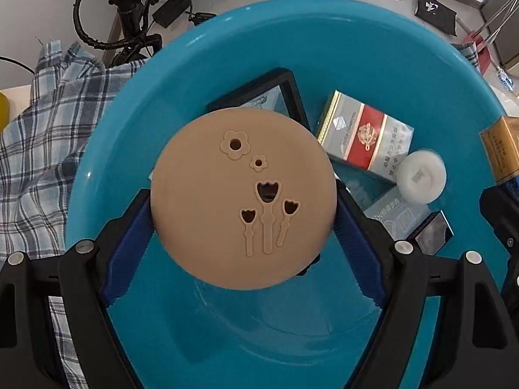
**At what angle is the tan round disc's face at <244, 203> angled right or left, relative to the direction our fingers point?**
1 degree left

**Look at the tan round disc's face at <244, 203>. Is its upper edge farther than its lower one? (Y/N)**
Y

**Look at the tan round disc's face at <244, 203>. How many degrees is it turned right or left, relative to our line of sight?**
0 degrees

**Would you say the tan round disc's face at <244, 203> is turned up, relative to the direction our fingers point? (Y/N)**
Y

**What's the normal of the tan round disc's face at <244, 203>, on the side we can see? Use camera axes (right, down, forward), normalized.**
x=0.06, y=-0.20, z=-0.98

